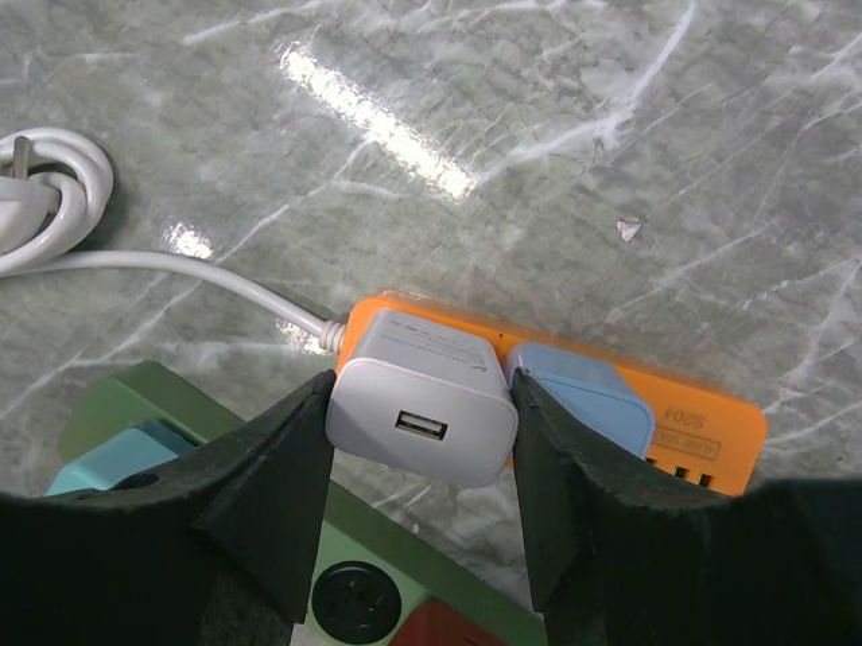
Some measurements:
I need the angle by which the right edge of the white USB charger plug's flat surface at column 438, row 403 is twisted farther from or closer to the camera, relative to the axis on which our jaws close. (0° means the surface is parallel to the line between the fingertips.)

farther from the camera by 2 deg

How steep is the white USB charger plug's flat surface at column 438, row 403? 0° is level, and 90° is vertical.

7 deg

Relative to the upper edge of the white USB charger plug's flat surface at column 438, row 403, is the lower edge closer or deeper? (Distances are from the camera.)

deeper

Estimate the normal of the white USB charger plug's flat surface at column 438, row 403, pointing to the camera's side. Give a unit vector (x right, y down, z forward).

(0.01, 0.20, -0.98)

